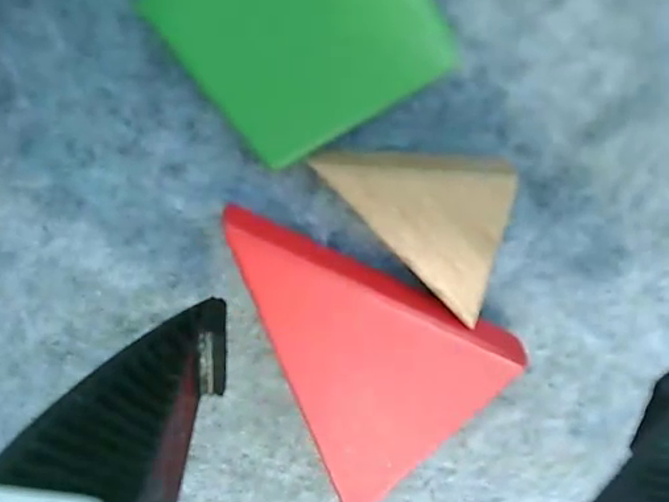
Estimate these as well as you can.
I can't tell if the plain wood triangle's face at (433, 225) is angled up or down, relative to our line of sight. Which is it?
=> down
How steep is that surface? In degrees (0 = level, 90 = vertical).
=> 2°
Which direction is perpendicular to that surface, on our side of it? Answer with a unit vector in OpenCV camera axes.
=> x=0.06, y=0.57, z=-0.82
